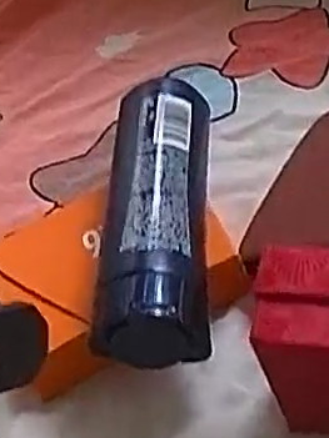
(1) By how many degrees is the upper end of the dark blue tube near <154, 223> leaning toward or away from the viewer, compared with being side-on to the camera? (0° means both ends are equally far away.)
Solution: Away by 44 degrees.
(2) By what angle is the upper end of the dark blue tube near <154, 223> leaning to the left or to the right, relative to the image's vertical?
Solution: Right by 4 degrees.
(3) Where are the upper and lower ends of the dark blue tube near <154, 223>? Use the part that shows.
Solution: <168, 77> and <149, 368>
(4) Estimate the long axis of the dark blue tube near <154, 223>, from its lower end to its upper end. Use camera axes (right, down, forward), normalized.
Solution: [0.03, -0.73, 0.68]
